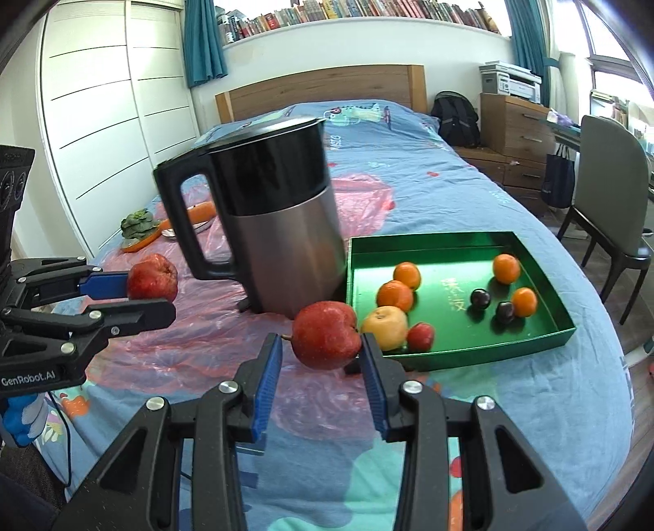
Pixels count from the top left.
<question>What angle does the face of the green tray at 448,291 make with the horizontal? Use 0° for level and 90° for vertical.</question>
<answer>2°</answer>
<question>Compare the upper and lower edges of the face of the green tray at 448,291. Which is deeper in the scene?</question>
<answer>the upper edge</answer>
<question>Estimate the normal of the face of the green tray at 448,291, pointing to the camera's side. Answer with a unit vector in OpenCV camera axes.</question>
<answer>(-0.16, -0.78, -0.61)</answer>
